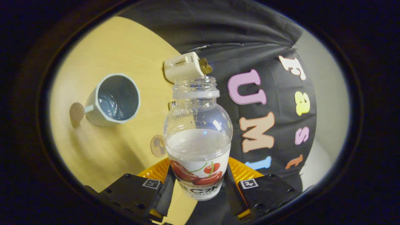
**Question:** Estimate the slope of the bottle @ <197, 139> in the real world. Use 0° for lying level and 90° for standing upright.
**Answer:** 8°

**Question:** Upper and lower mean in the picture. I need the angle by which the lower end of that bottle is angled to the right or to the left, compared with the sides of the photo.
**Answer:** right by 4°

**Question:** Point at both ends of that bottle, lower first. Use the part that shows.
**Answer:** <202, 200> and <194, 76>

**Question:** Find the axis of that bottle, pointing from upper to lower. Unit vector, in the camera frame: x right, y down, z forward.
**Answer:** [0.04, 1.00, -0.03]

